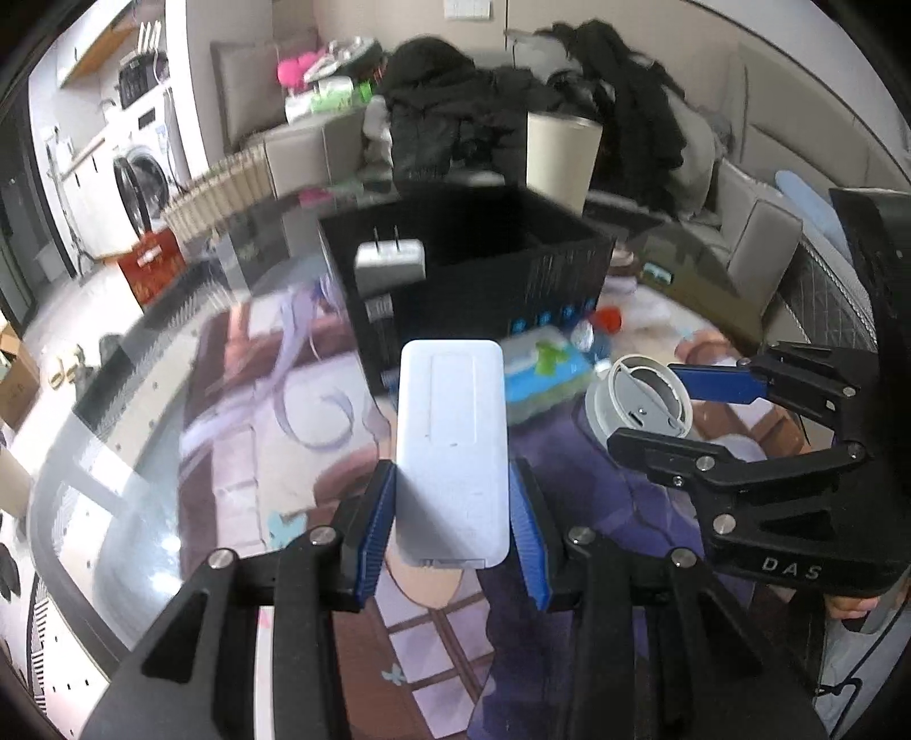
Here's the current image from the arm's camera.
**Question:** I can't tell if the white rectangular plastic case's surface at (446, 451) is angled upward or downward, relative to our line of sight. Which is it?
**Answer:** upward

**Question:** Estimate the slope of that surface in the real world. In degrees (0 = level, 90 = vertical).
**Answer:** 20 degrees

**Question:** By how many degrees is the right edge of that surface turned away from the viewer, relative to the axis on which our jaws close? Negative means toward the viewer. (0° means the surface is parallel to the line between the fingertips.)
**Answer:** 3

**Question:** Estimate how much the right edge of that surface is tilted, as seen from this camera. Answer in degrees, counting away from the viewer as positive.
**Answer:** 3

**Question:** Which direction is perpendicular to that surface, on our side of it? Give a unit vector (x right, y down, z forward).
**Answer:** [0.07, -0.38, -0.92]

